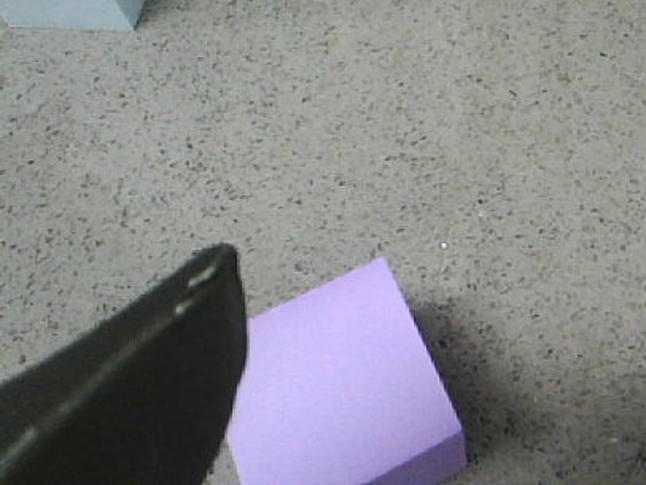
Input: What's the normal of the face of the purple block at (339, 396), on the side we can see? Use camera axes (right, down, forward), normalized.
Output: [-0.17, -0.39, -0.91]
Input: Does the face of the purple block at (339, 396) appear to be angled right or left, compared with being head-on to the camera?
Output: left
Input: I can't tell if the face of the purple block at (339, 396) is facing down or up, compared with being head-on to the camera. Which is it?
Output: up
